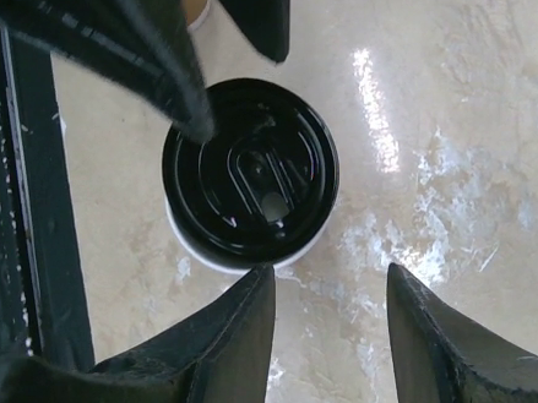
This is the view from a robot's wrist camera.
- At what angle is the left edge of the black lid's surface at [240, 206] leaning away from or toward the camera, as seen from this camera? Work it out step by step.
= Normal (right, down, forward): (-0.15, -0.14, -0.98)
Result: 12 degrees away.
